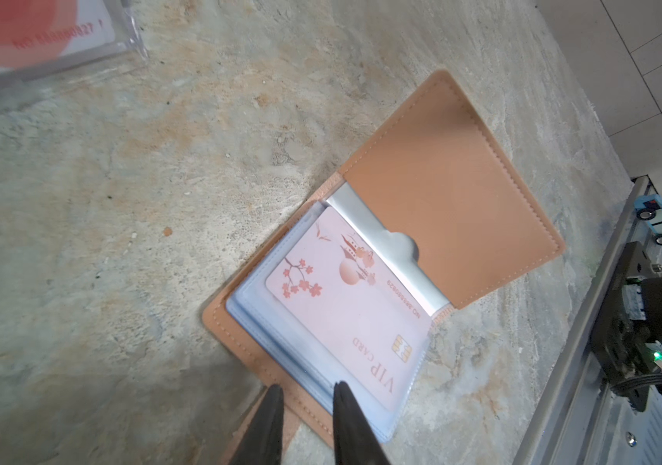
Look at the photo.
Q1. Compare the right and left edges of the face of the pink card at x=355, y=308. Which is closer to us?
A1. the left edge

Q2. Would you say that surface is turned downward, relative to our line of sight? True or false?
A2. false

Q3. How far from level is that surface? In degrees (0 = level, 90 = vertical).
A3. 7 deg

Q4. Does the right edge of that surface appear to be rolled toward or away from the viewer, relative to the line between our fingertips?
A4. away from the viewer

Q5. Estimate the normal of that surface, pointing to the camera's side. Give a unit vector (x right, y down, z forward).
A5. (0.55, -0.36, -0.76)

